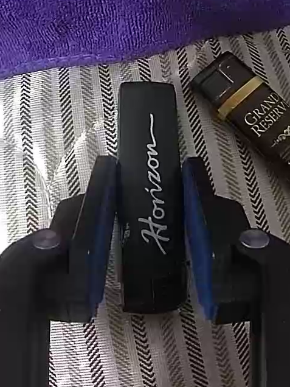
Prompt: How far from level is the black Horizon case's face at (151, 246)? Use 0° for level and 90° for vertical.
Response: 2 degrees

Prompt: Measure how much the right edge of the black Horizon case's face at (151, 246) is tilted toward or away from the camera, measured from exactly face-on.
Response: 3 degrees away from the camera

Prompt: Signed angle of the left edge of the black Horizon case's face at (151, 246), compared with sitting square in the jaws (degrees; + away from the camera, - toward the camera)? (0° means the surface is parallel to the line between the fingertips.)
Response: -1

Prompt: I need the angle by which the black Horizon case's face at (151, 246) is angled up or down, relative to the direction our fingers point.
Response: 42 degrees up

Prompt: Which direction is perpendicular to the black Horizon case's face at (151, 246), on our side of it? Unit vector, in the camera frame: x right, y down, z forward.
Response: (0.03, -0.14, -0.99)

